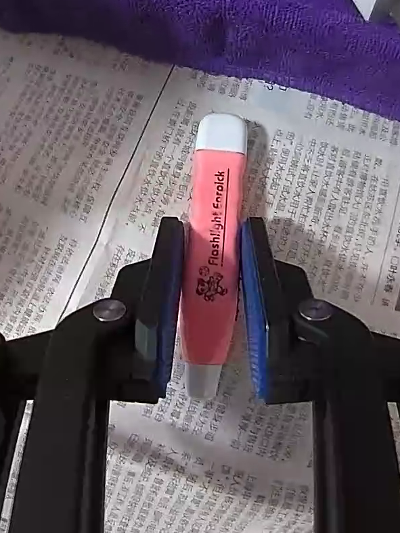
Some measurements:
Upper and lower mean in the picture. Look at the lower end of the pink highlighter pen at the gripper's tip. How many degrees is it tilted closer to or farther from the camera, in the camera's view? Closer to the camera by 7°.
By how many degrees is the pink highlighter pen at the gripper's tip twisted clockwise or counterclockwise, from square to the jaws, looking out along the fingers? Clockwise by 5°.
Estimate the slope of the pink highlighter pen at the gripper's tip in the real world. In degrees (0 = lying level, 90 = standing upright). 3°.
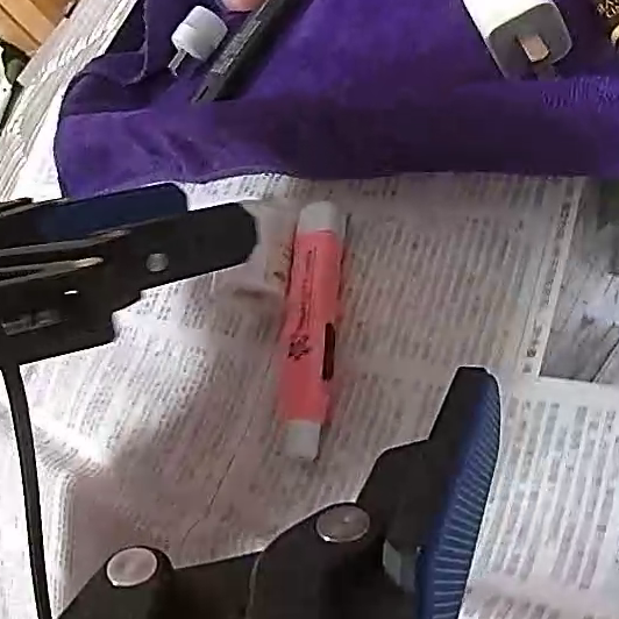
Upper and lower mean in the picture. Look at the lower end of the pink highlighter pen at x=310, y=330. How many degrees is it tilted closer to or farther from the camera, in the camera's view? Closer to the camera by 19°.
